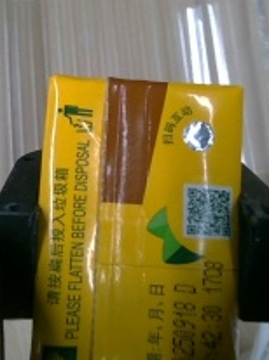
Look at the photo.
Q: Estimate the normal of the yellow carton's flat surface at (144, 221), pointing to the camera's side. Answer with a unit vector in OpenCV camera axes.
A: (0.11, 0.02, -0.99)
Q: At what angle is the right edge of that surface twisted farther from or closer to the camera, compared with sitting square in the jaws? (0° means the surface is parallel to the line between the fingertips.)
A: 1 deg closer to the camera
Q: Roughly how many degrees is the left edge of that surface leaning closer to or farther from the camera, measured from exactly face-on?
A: 8 deg closer to the camera
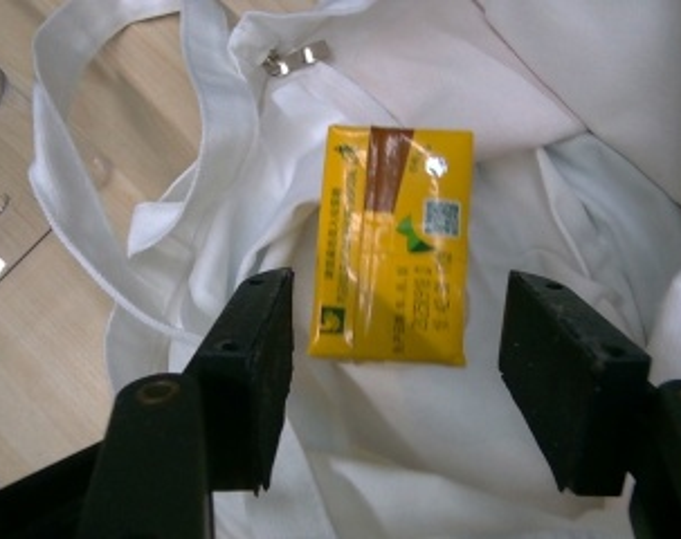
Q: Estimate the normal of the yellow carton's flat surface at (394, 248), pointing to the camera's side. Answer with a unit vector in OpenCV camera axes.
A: (-0.06, -0.18, -0.98)
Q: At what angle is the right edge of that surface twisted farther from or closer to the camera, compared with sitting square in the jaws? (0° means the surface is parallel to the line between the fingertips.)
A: 3 deg closer to the camera
